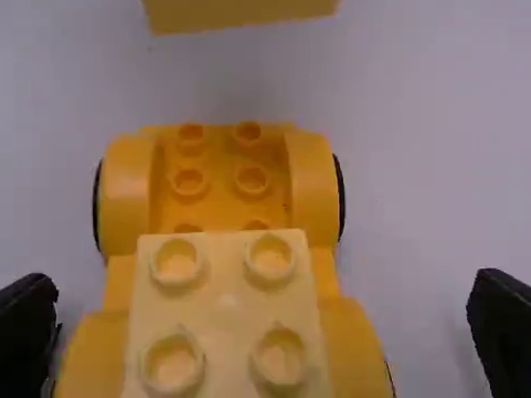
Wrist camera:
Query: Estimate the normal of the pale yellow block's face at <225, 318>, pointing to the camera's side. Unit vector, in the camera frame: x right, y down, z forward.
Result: x=0.05, y=-0.59, z=-0.81
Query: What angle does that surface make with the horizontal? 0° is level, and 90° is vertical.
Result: 1°
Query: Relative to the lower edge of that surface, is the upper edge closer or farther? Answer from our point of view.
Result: Farther
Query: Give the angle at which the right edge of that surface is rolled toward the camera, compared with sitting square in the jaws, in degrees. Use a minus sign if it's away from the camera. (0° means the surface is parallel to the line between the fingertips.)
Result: -3
